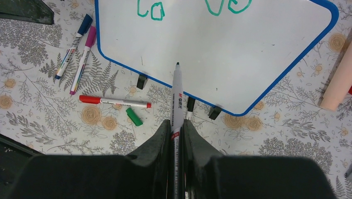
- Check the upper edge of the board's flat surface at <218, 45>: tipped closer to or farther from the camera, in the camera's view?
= Closer to the camera
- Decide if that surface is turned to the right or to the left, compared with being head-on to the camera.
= To the left
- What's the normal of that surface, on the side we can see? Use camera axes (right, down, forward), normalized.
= (-0.30, 0.68, -0.67)
